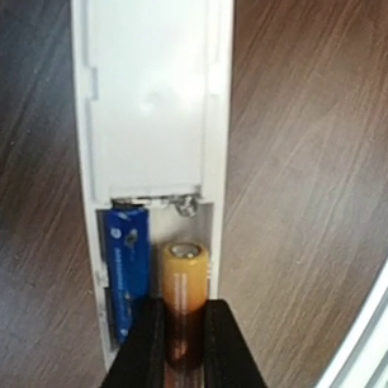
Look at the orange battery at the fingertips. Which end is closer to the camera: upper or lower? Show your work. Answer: Ends: upper 184,242; lower 185,387
Axis, lower to upper (right, down, forward): x=0.00, y=-0.96, z=-0.27
Result: the upper end
